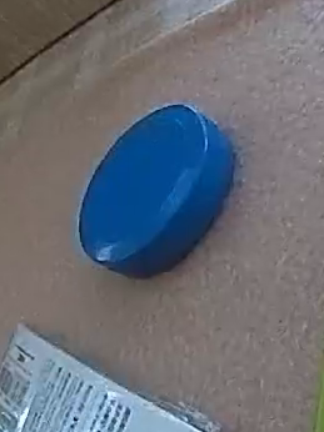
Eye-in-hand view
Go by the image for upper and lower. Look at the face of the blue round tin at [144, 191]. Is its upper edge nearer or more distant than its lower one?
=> More distant.
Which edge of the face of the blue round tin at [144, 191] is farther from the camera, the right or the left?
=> Left.
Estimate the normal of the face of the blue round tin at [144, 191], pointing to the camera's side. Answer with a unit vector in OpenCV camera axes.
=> x=-0.70, y=-0.42, z=-0.59
